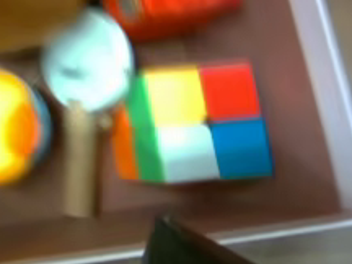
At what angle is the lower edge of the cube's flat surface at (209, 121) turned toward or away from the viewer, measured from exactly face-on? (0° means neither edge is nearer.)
toward by 4 degrees
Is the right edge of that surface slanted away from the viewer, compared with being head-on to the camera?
yes
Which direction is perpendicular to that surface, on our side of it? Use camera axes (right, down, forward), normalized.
(0.39, -0.04, -0.92)
